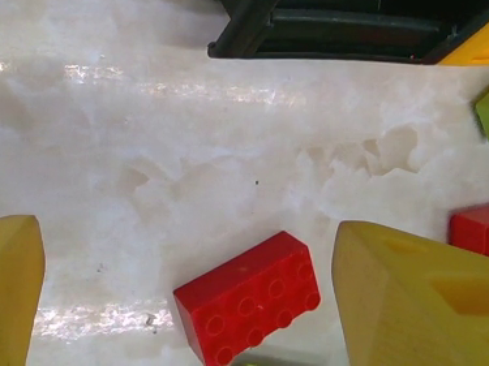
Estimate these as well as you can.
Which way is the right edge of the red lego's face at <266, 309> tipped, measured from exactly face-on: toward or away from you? away
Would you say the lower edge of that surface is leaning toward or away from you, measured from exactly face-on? away
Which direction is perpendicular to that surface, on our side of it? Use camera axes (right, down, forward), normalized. (0.48, 0.19, -0.86)
